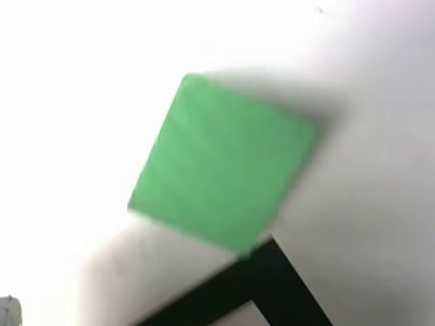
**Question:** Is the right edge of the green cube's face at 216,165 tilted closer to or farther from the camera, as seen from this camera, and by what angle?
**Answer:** 1 degree farther

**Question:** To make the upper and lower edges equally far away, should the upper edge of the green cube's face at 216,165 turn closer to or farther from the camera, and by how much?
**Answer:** Turn it 5 degrees farther from the camera

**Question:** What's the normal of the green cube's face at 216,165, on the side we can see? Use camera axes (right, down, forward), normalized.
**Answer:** x=0.02, y=0.09, z=-1.00

